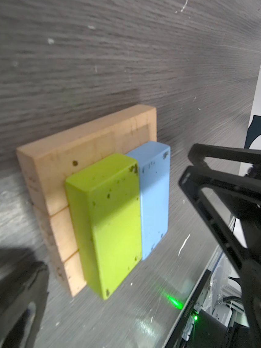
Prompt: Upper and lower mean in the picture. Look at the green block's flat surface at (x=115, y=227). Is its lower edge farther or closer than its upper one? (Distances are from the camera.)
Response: farther

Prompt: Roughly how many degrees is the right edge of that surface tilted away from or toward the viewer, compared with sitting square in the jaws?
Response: away from the viewer by 49 degrees

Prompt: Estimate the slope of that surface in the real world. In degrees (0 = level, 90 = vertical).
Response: 3 degrees

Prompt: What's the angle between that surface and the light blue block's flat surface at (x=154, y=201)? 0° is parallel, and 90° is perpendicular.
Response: 3 degrees

